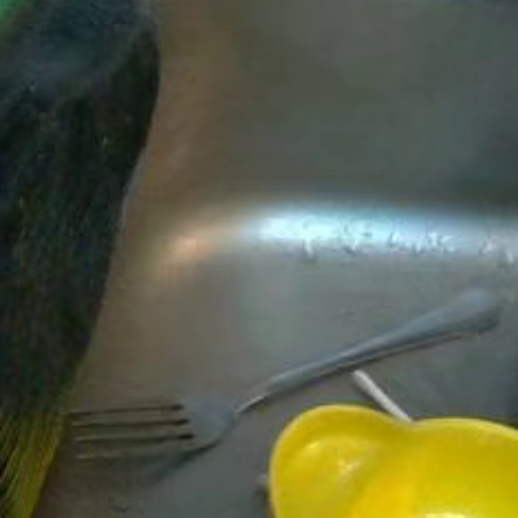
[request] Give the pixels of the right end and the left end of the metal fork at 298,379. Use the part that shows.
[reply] 501,300 and 73,465
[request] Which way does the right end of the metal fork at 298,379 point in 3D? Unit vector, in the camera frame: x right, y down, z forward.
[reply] [0.87, -0.23, 0.43]
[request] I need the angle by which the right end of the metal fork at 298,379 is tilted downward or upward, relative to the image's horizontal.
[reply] Up by 21°.
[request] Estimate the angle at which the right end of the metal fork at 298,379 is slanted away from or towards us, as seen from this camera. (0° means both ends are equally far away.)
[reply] Away by 27°.
